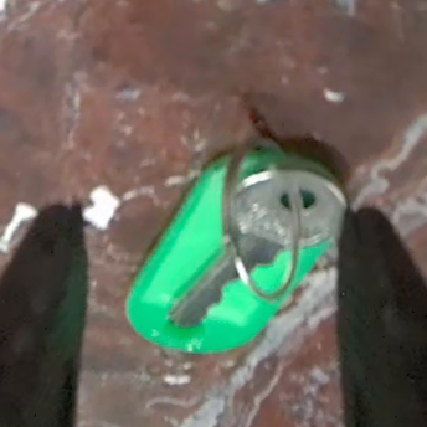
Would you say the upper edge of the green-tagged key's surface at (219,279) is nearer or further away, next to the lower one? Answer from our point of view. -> Nearer.
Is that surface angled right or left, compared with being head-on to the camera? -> Left.
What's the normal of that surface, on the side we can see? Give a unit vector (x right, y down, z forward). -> (-0.08, 0.84, -0.54)
